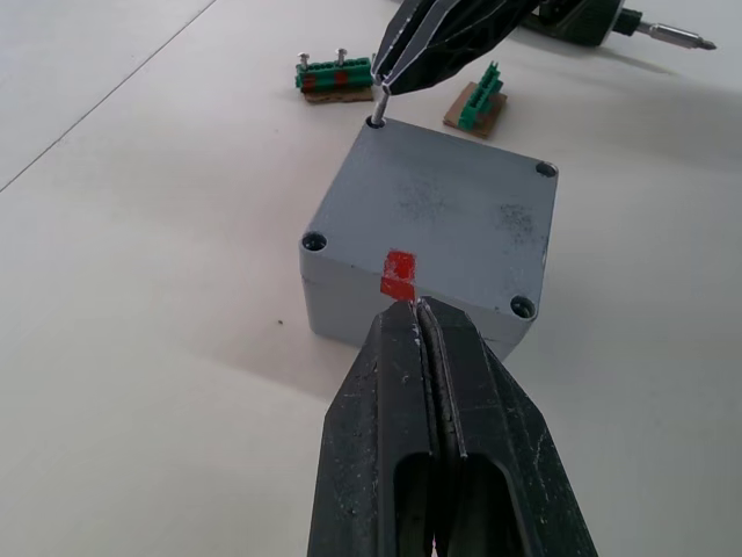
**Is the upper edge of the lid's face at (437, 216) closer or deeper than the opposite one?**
deeper

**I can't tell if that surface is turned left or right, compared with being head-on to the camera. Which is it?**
right

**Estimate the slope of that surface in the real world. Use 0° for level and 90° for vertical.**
3°

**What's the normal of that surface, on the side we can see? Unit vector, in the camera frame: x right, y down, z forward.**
(0.07, -0.54, -0.84)

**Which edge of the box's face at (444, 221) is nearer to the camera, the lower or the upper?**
the lower edge

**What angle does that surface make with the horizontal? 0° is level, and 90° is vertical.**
3°

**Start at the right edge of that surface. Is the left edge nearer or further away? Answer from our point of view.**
nearer

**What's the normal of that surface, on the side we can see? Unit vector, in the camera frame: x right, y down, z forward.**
(0.07, -0.54, -0.84)

